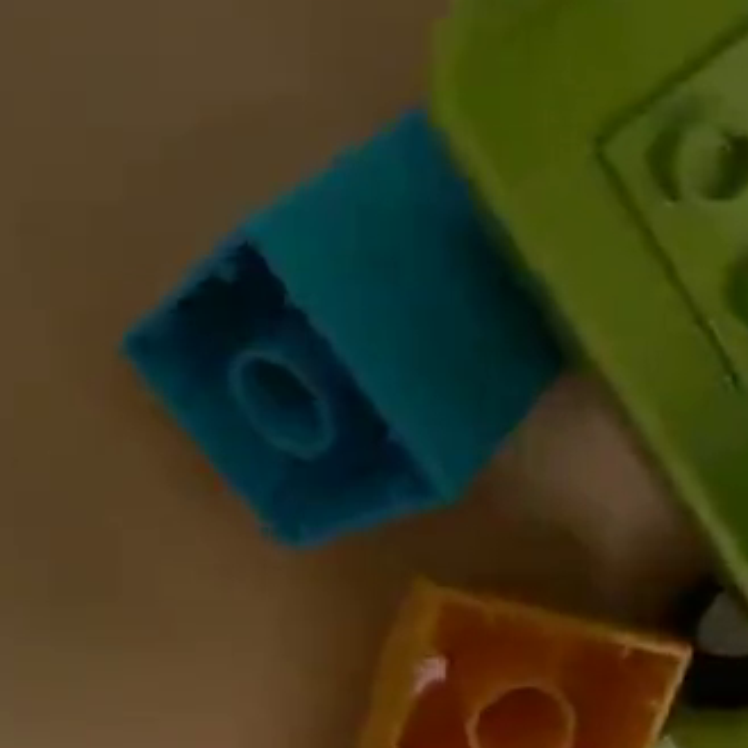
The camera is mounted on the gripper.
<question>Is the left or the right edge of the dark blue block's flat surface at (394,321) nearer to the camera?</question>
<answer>the left edge</answer>
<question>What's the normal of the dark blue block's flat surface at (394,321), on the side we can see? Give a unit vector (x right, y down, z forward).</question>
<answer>[0.46, -0.25, -0.85]</answer>
